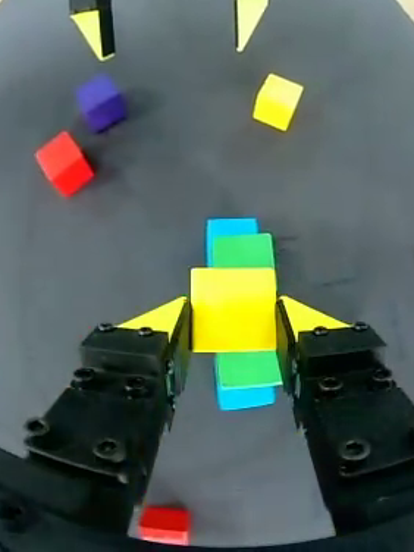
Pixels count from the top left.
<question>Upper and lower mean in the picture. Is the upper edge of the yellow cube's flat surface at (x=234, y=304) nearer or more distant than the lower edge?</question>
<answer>More distant.</answer>
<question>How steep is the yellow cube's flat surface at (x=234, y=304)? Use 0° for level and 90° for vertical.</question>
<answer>15°.</answer>
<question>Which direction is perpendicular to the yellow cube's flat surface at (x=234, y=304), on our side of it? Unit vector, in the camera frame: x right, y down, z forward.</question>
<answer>x=0.01, y=-0.41, z=-0.91</answer>
